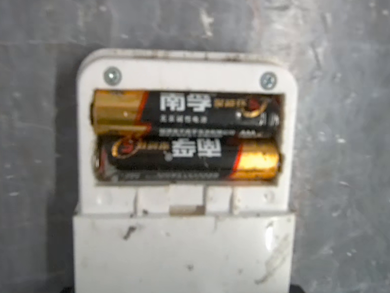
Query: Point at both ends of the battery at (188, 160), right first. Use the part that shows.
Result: (280, 159) and (97, 160)
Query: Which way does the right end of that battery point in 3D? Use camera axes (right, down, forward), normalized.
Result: (0.99, 0.00, 0.16)
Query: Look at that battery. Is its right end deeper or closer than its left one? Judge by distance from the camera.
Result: deeper
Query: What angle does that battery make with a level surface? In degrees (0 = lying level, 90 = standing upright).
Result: 4 degrees
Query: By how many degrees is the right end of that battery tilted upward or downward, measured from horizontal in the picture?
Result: 0 degrees
